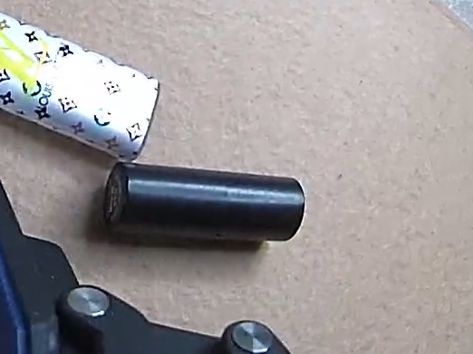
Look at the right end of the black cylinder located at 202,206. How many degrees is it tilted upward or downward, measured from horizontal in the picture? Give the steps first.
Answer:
Ends: right 304,214; left 99,194
Result: down by 6 degrees
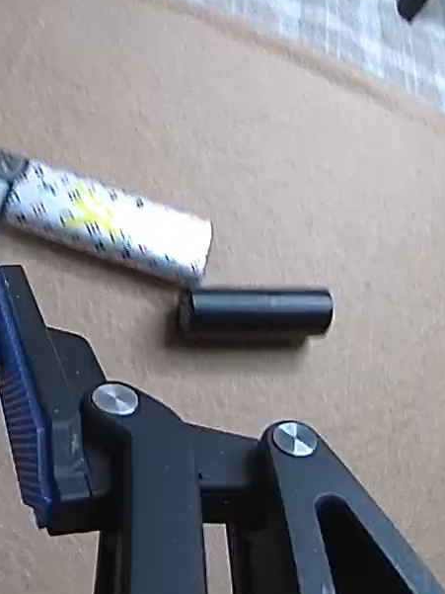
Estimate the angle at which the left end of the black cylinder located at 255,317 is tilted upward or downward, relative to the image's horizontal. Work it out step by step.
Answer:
Ends: left 177,318; right 332,313
Result: down by 2 degrees
